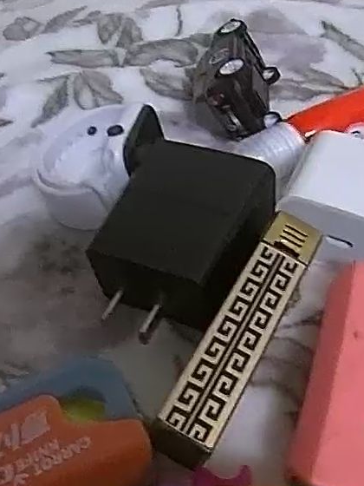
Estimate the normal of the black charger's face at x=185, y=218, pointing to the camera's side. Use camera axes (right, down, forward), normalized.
x=-0.14, y=-0.60, z=-0.79
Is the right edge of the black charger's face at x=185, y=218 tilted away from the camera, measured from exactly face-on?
no
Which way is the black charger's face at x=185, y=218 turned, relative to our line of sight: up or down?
up
